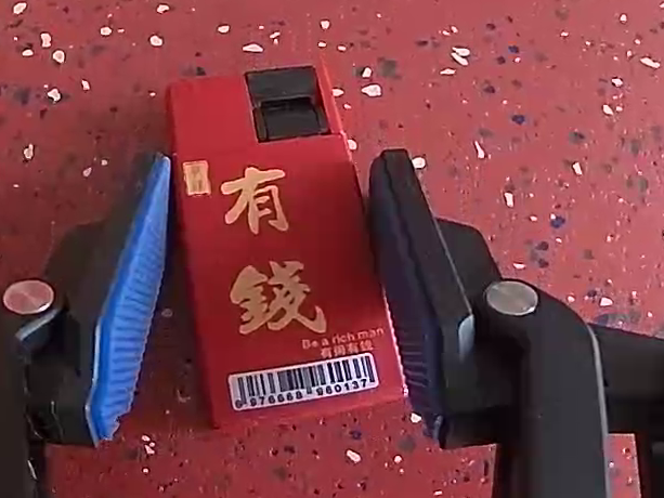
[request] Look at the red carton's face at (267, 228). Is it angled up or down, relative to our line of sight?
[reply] up
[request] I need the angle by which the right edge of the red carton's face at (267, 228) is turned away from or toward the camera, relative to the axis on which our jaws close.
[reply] away by 1 degree
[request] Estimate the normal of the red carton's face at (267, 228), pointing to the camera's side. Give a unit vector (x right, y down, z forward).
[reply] (0.10, -0.28, -0.96)
